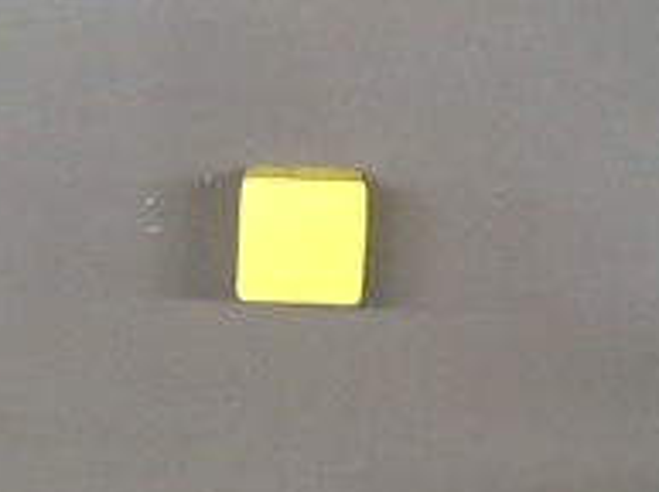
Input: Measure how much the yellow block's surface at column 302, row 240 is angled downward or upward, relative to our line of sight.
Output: Down by 10°
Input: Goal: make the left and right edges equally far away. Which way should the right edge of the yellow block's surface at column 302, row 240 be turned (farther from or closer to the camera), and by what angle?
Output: 0°
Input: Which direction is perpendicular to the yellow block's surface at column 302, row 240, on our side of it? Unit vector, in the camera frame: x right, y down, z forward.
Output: x=0.03, y=0.17, z=-0.98
